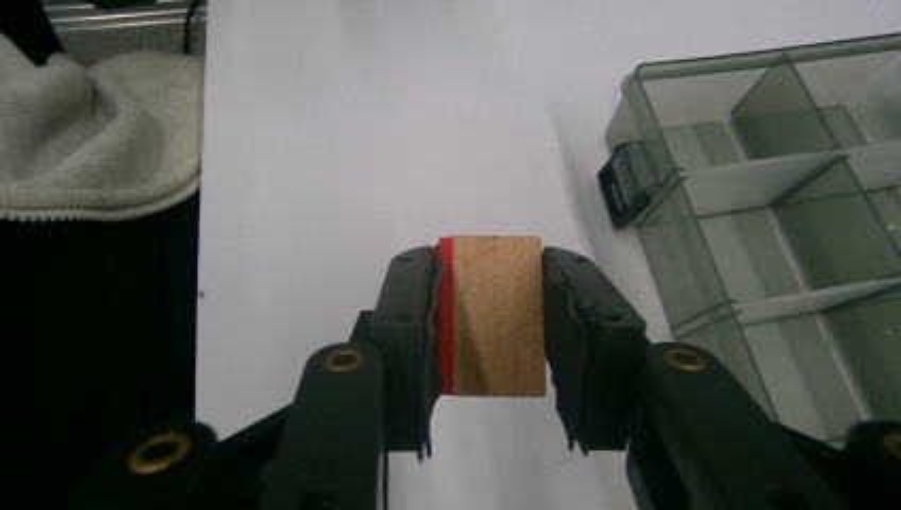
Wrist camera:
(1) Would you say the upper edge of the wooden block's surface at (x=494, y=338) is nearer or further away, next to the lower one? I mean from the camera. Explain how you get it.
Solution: Normal (right, down, forward): (0.08, 0.16, -0.98)
Result: Nearer
